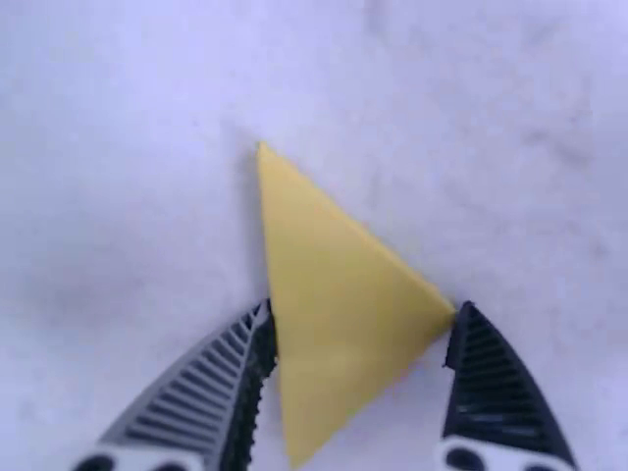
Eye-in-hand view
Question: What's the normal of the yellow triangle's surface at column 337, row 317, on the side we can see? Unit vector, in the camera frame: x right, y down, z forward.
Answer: (-0.05, 0.30, -0.95)

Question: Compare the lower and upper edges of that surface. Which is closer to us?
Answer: upper

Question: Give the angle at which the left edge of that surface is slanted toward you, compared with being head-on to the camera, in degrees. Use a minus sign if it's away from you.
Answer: 0

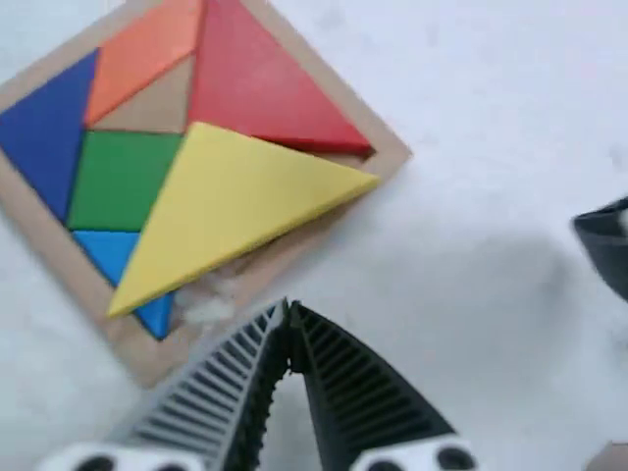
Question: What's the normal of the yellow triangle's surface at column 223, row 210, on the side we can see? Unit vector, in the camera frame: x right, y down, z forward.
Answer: (0.02, -0.25, -0.97)

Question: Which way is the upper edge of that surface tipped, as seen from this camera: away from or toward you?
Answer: away

